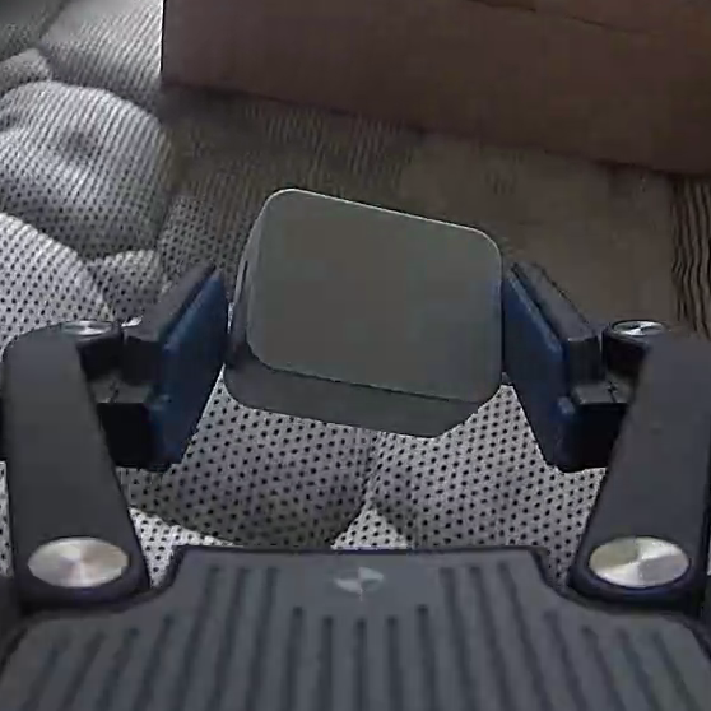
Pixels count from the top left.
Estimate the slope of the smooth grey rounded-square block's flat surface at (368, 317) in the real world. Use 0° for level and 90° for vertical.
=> 14°
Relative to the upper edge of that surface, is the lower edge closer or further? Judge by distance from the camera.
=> Closer
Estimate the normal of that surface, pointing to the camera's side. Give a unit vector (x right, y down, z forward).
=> [0.10, -0.44, -0.89]
